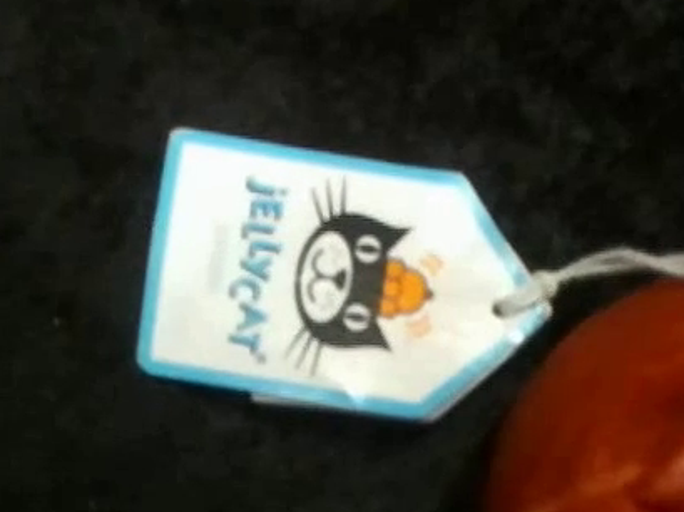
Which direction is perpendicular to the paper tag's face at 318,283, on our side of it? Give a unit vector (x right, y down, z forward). [0.25, -0.12, -0.96]
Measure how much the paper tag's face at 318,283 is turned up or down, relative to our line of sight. 6 degrees up
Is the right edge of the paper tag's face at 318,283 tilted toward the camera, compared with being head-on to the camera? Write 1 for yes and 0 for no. 0
